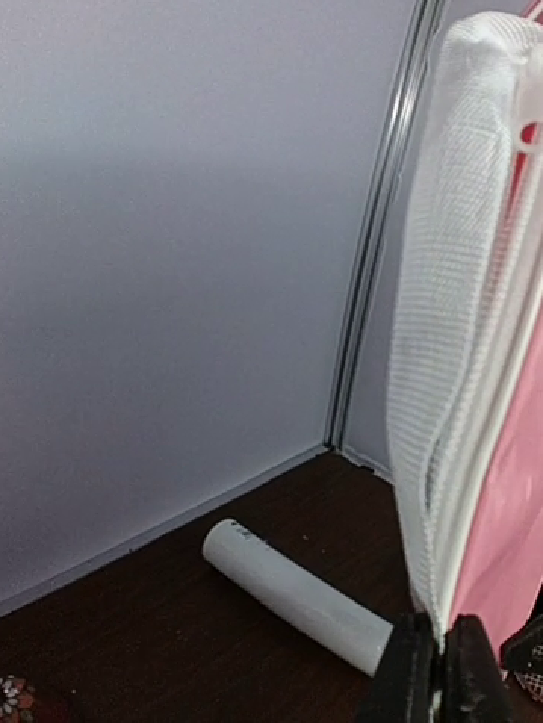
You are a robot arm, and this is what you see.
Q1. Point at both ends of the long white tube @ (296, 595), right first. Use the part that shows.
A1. (386, 652) and (209, 532)

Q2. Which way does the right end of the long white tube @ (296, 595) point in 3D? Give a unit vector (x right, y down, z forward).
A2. (0.72, 0.37, -0.59)

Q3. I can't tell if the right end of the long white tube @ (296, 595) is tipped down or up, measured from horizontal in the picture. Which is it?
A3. Down

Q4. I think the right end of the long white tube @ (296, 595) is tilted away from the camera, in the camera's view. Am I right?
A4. No

